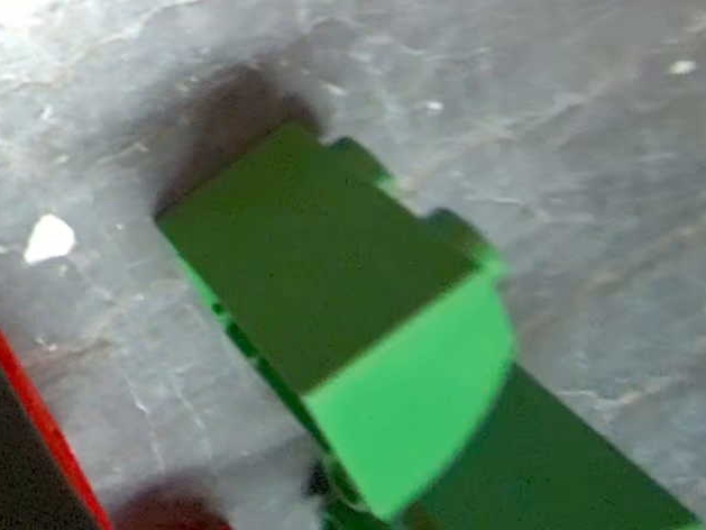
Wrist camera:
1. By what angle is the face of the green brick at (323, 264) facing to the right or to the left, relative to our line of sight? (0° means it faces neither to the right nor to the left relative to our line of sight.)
13 degrees to the left
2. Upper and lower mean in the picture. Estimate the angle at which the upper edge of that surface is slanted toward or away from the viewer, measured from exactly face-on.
29 degrees away from the viewer
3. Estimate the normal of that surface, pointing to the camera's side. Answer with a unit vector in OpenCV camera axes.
x=-0.19, y=-0.48, z=-0.86
